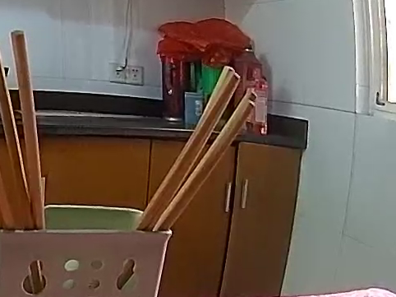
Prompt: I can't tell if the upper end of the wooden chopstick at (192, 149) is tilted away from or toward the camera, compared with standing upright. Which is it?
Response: Toward.

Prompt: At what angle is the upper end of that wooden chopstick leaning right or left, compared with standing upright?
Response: Right by 25°.

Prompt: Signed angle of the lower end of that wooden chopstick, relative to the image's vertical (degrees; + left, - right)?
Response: 30

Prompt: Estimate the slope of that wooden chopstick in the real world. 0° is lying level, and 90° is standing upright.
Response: 64°.

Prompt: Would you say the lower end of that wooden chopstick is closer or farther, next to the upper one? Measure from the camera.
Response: Farther.

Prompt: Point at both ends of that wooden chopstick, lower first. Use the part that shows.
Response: (145, 226) and (235, 70)

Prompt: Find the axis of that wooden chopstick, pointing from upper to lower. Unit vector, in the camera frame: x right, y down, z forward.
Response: x=-0.53, y=0.83, z=0.19

